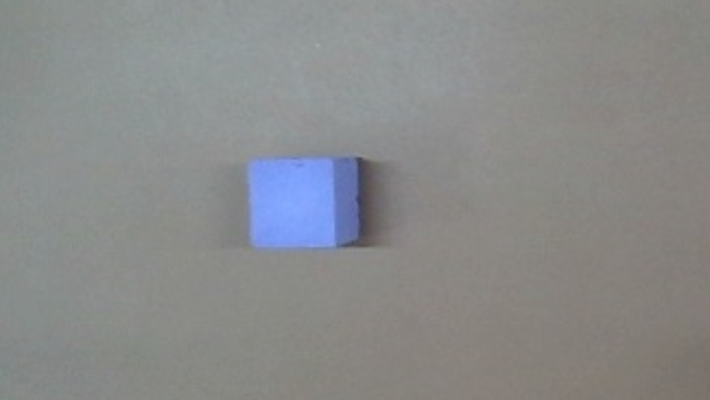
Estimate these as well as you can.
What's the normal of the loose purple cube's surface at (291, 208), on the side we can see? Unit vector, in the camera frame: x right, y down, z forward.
[-0.29, 0.07, -0.96]

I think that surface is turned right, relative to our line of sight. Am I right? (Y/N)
N

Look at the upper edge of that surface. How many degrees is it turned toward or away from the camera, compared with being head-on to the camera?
Toward the camera by 5 deg.

